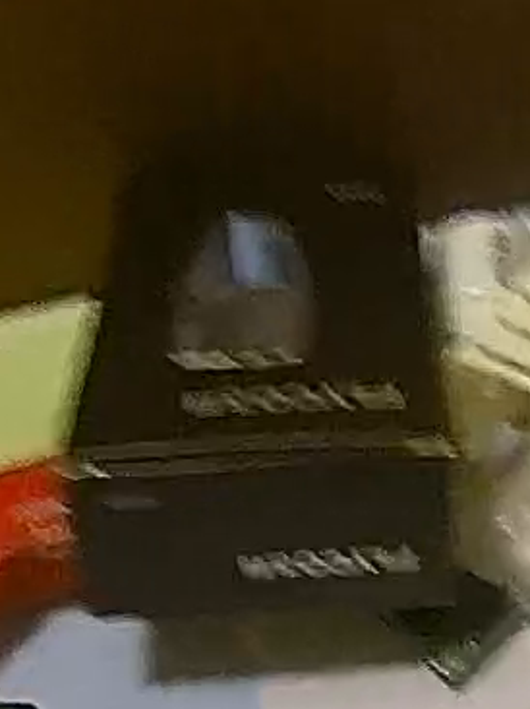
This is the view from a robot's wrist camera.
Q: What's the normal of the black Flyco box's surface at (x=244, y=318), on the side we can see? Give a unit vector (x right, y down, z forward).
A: (-0.08, -0.84, -0.54)
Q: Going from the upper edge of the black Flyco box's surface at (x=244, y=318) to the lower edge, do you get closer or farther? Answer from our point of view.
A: closer
